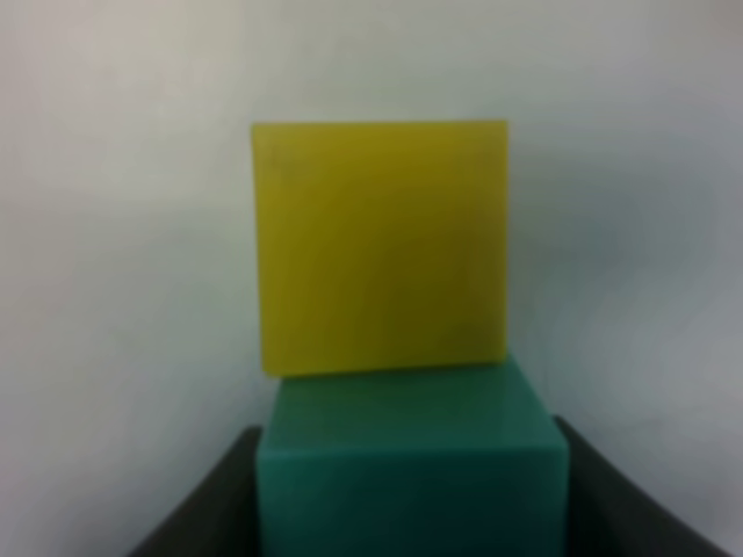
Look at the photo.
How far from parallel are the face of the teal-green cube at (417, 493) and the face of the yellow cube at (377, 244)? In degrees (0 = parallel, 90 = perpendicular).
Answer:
8°.
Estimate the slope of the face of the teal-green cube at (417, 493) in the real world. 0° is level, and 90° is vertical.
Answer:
7°.
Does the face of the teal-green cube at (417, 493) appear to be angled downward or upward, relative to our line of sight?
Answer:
Down.
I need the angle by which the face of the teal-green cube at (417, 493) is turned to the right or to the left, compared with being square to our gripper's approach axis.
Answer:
Left by 1°.
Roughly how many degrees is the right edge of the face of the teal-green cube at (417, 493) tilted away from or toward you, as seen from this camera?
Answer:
Away by 5°.
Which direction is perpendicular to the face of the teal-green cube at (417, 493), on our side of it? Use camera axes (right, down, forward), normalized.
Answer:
(0.02, 0.19, -0.98)
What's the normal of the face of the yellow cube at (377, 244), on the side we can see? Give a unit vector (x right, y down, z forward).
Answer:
(0.16, 0.16, -0.97)
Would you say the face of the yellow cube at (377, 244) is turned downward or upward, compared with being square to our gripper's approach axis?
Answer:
Up.
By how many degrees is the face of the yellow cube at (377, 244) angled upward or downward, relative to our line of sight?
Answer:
Down by 6°.
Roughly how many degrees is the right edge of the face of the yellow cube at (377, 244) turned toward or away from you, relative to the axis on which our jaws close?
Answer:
Away by 7°.
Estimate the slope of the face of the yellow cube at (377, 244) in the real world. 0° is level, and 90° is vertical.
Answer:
1°.
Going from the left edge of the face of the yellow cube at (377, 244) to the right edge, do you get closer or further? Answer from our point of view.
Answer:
Further.
